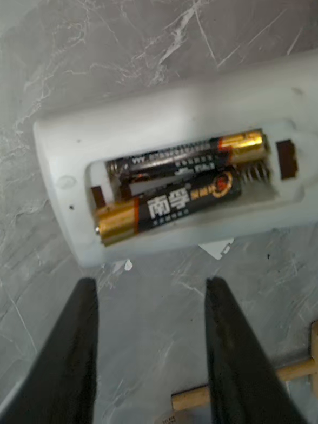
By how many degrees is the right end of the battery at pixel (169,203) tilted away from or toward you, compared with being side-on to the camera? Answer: 3° toward
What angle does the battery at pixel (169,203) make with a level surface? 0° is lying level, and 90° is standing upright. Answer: 10°
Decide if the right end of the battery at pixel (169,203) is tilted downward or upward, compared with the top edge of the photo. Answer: Up
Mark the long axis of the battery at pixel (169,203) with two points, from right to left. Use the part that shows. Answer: (241,177) and (95,229)
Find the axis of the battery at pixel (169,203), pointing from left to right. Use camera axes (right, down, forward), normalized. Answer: [0.95, -0.30, -0.08]
